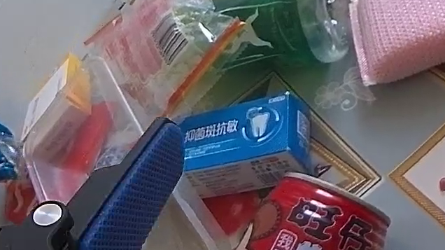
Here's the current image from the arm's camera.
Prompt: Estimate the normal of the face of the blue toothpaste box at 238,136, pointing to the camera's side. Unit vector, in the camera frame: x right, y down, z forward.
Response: x=-0.53, y=-0.54, z=-0.65

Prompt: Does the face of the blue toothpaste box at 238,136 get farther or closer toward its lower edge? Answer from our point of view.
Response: closer

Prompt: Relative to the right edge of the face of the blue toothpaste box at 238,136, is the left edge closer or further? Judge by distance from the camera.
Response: further

